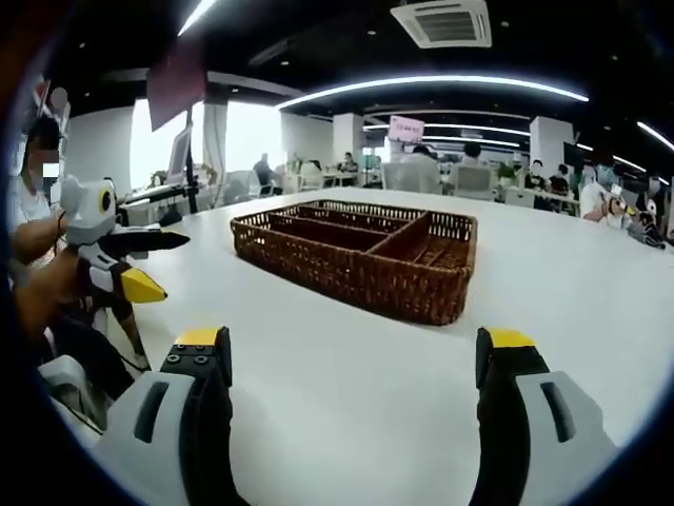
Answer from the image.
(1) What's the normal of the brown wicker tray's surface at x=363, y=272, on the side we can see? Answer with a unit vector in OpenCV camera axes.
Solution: x=-0.58, y=0.28, z=-0.77
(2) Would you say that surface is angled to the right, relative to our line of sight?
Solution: nope
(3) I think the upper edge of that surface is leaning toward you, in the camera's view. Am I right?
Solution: yep
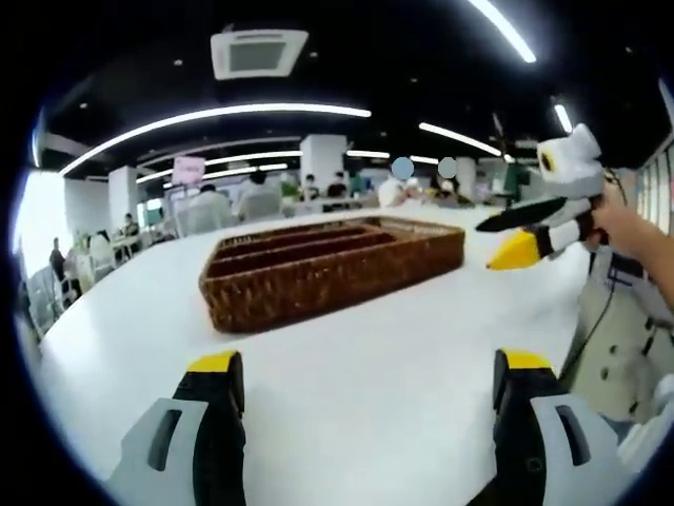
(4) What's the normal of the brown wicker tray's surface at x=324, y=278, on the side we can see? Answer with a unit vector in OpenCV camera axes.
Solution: x=0.41, y=0.18, z=-0.90
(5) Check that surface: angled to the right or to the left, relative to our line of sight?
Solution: right
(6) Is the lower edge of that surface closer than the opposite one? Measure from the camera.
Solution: nope
